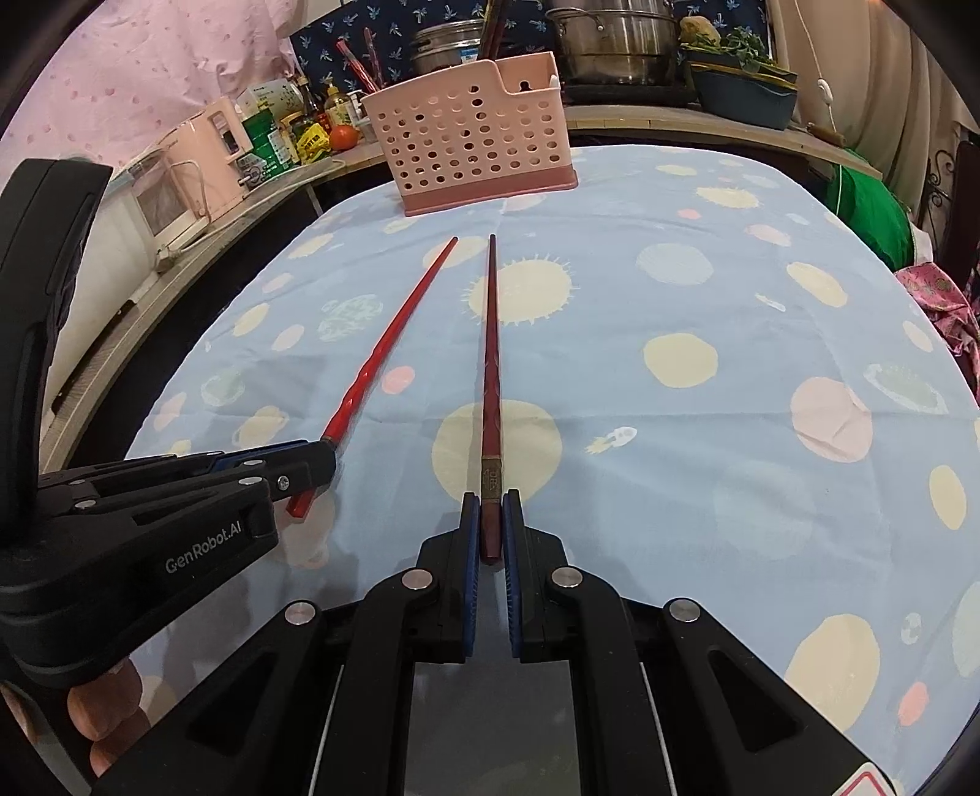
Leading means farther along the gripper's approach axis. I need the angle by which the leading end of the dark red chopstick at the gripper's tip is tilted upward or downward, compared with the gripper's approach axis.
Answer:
Upward by 35 deg
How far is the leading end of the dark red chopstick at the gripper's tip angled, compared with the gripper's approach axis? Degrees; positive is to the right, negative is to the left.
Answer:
0
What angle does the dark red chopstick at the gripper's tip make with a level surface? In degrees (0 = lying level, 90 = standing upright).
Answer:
1 deg
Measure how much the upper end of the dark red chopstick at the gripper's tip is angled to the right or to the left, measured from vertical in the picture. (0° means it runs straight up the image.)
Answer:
0 deg
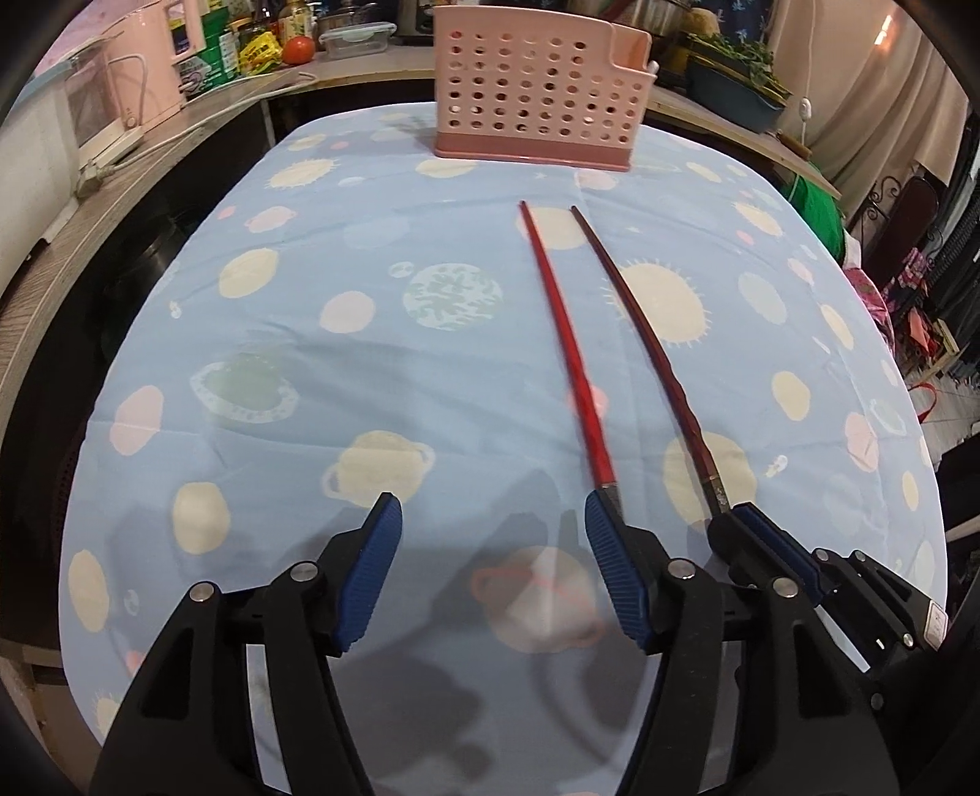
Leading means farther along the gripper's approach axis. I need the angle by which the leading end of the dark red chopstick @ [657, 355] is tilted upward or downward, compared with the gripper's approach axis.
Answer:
Upward by 46 deg
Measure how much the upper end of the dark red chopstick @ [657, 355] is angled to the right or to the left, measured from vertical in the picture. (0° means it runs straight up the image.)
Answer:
To the left by 26 deg
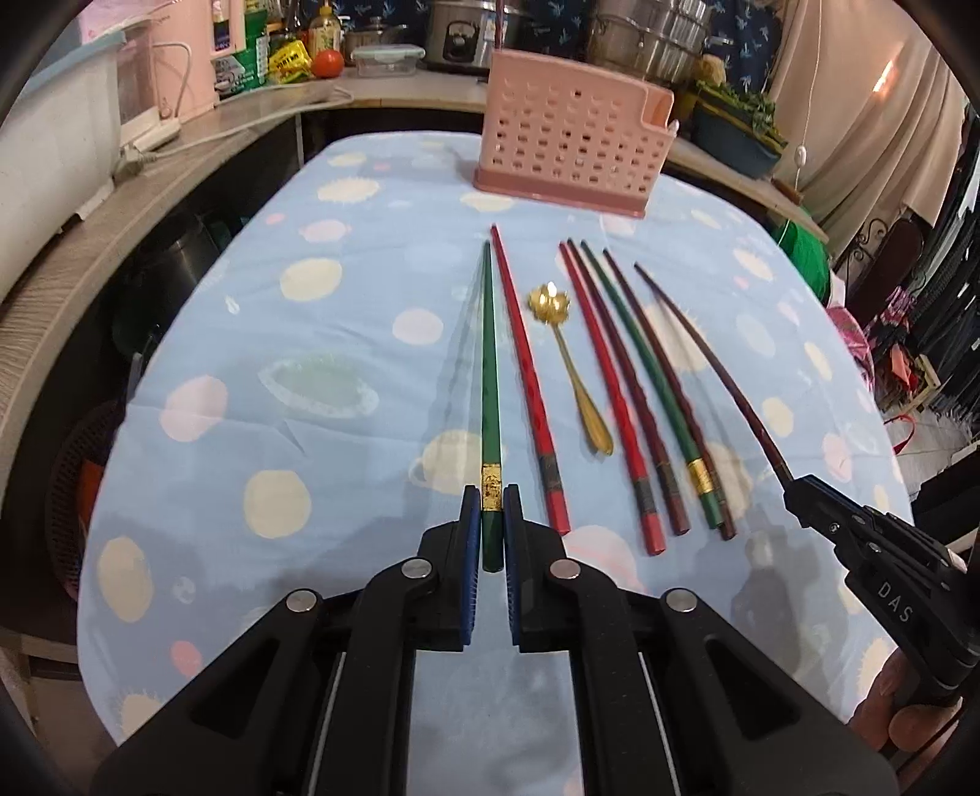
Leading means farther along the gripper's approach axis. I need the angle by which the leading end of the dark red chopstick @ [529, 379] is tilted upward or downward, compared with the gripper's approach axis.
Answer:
Upward by 42 deg
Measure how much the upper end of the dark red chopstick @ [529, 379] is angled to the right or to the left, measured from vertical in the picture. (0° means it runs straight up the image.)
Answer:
To the left by 12 deg
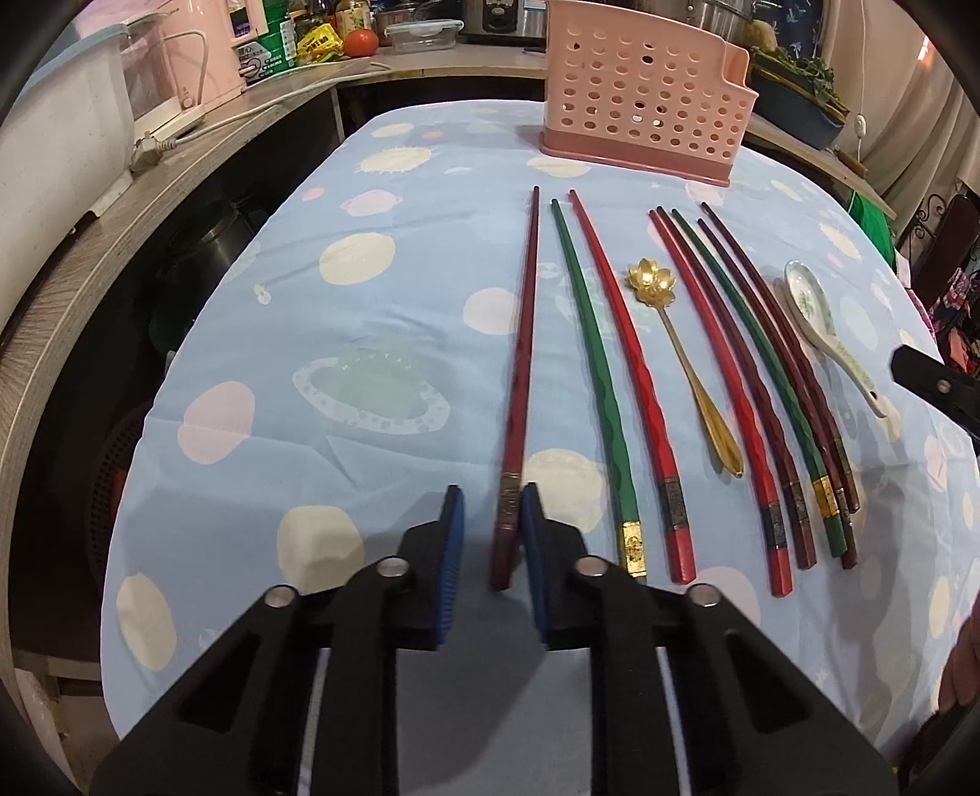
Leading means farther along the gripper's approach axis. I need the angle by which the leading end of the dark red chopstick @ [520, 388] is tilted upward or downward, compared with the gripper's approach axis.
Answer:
Upward by 45 deg
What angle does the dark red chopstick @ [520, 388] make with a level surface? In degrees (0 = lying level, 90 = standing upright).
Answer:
1 deg
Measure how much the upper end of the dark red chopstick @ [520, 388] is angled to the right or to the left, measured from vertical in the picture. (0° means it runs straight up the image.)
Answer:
To the right by 5 deg
